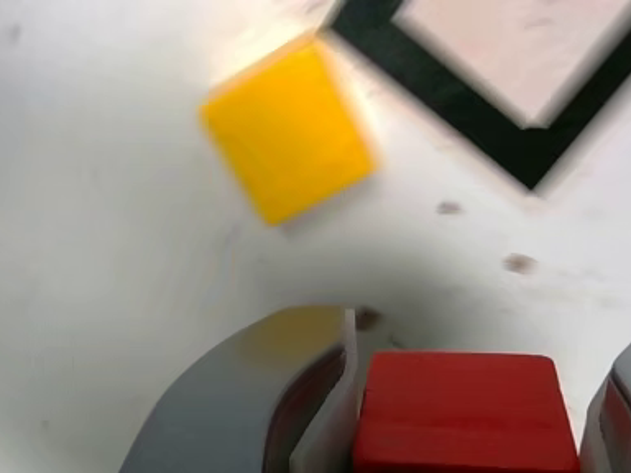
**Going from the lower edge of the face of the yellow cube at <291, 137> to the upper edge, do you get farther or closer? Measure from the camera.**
closer

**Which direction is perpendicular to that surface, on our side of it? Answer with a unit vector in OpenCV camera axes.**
x=0.07, y=0.32, z=-0.94

